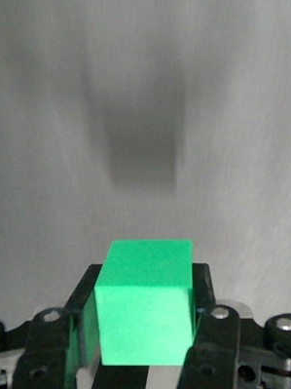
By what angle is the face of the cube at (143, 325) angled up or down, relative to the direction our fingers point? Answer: 7° down
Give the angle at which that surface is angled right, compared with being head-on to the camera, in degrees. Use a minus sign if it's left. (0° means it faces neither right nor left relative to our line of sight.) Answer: -11
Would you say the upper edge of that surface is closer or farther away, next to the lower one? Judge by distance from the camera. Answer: Closer
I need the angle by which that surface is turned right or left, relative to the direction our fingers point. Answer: 5° left
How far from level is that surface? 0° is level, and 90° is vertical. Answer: 8°
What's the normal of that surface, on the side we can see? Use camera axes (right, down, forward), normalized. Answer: (-0.16, 0.31, -0.94)
